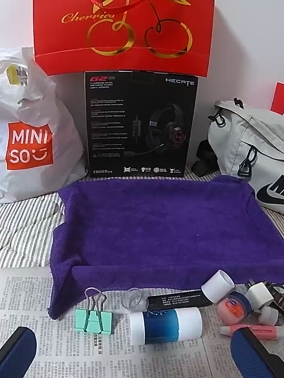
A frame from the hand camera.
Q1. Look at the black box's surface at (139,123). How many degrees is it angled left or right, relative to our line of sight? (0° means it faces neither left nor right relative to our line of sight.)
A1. right by 6 deg

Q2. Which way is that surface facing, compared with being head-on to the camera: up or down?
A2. down

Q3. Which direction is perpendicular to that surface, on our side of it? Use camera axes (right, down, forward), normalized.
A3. (0.11, 0.53, -0.84)

